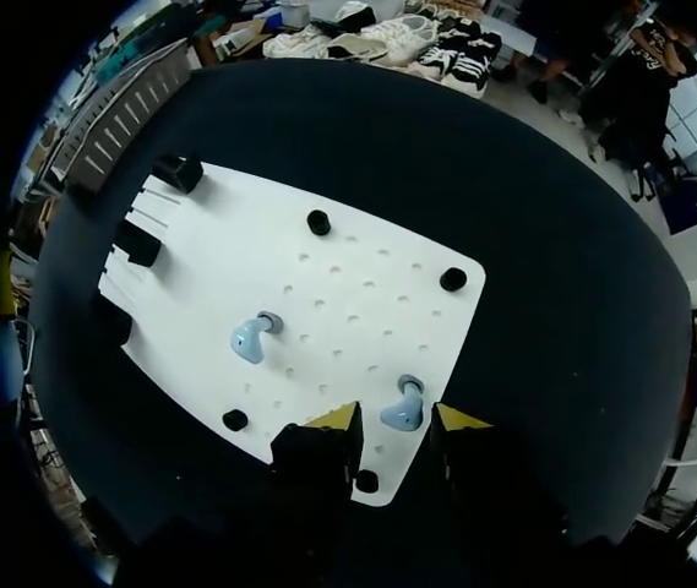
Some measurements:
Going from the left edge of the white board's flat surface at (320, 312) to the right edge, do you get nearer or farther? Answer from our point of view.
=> nearer
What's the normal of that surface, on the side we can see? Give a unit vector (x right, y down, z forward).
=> x=-0.08, y=-0.19, z=-0.98
